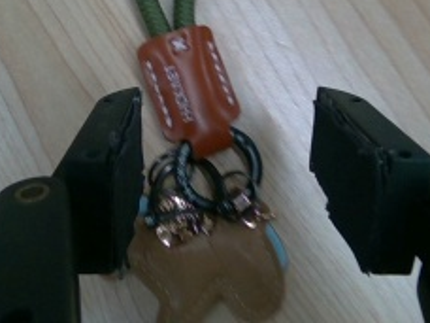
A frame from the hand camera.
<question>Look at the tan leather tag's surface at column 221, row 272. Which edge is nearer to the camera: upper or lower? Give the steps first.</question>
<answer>Normal (right, down, forward): [0.03, 0.10, -0.99]
Result: upper</answer>
